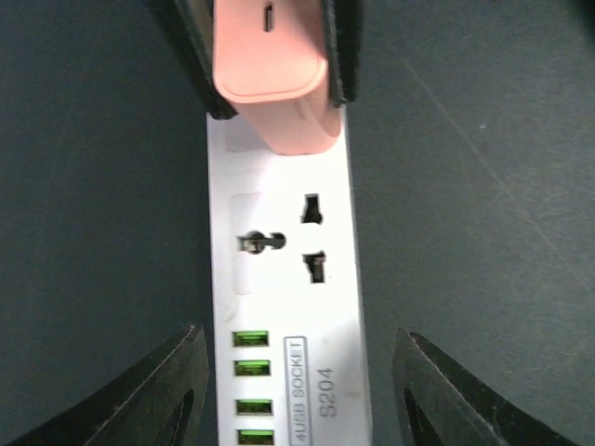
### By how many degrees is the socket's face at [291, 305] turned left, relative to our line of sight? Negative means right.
12

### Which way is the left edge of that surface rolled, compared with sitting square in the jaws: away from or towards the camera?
Away.

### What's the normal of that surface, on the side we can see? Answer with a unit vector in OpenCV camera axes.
[-0.19, -0.16, -0.97]

